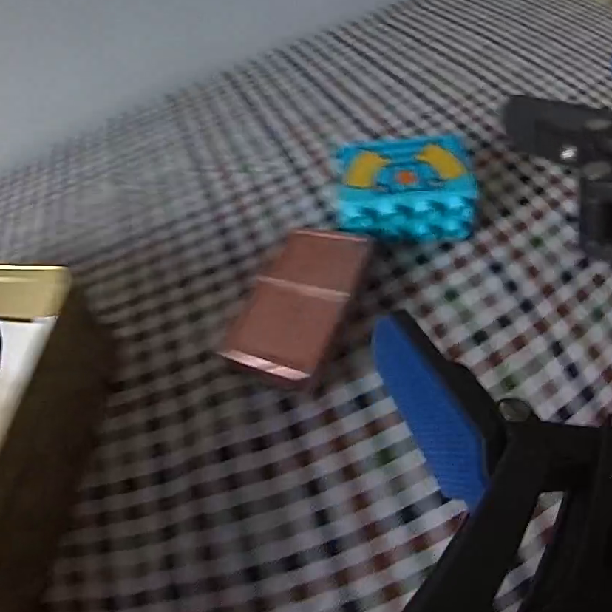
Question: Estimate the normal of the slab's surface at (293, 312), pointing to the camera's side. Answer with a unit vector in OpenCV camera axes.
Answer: (-0.15, -0.56, -0.82)

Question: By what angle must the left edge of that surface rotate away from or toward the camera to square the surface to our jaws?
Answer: Turn it toward the camera by 21°.

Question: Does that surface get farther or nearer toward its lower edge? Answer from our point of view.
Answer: Nearer.

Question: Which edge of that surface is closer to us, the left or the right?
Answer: The right edge.

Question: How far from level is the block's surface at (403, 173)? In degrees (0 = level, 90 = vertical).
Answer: 2°.

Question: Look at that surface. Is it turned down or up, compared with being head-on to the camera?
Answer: Up.

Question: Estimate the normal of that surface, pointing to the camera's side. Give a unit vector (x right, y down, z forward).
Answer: (-0.16, -0.55, -0.82)

